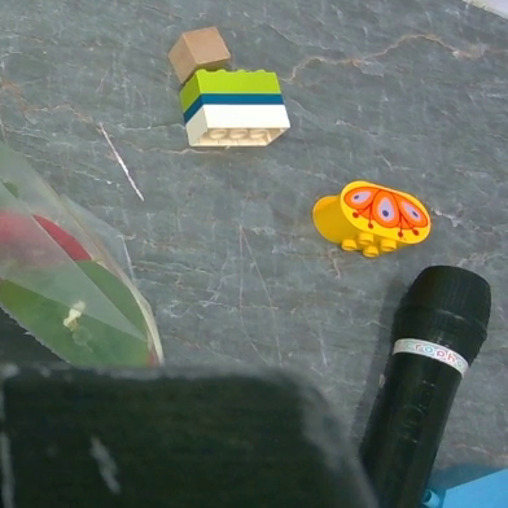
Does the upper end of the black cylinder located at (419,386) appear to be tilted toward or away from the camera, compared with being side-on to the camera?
away
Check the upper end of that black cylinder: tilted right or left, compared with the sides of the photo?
right
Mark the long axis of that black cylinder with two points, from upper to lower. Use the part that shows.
(459,268) and (380,506)
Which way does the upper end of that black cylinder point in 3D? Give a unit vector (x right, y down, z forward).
(0.35, -0.85, 0.39)
